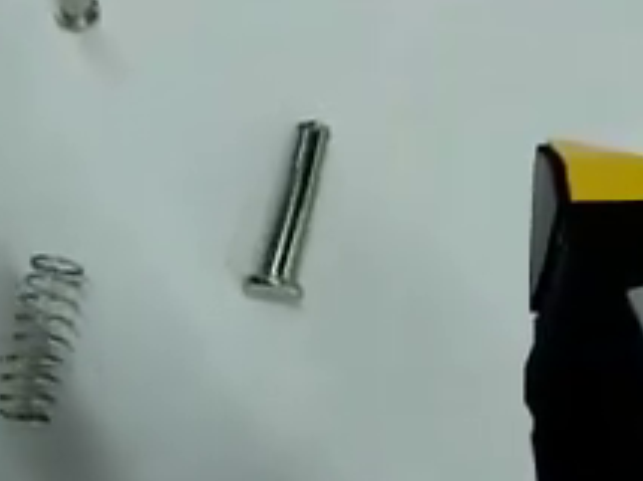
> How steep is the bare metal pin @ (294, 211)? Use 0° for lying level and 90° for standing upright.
3°
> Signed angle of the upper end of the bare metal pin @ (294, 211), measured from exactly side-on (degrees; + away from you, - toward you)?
19
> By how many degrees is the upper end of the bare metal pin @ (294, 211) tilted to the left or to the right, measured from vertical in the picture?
Right by 15°
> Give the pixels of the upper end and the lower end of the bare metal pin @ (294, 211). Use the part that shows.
(316, 121) and (269, 300)
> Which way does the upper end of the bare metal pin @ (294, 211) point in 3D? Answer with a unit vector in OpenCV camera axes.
x=0.20, y=-0.94, z=0.29
